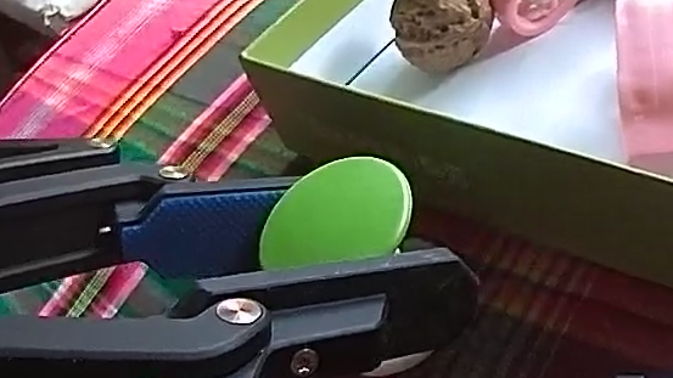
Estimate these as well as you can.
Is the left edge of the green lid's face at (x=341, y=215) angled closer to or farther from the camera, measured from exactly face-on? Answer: Farther
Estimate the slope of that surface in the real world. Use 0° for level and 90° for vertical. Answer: 6°
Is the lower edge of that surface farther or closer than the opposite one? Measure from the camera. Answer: Closer
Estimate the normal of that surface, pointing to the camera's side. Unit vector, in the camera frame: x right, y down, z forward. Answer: x=-0.44, y=-0.58, z=-0.68
